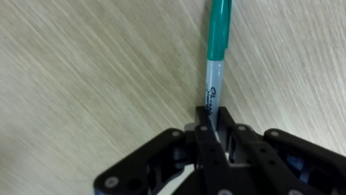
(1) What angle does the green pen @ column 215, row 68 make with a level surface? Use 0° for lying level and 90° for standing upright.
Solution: 2 degrees.
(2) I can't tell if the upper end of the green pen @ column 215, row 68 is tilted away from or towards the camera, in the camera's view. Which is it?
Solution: Towards.
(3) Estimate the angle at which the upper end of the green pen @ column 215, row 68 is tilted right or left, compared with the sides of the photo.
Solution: 5 degrees right.
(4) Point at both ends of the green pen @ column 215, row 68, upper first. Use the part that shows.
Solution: column 221, row 0 and column 210, row 130
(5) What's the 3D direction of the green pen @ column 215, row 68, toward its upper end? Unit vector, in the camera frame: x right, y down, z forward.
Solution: (0.01, -0.93, -0.38)
